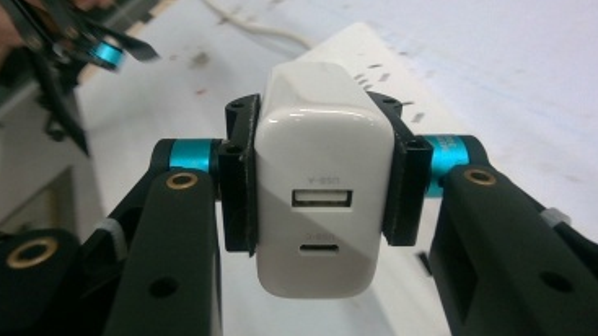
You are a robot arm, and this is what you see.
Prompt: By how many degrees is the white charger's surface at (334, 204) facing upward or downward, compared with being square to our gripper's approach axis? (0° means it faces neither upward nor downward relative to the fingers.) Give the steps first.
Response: Normal (right, down, forward): [0.04, 0.43, -0.90]
Fingers: [-0.05, -0.38, 0.92]
Result: downward by 3°

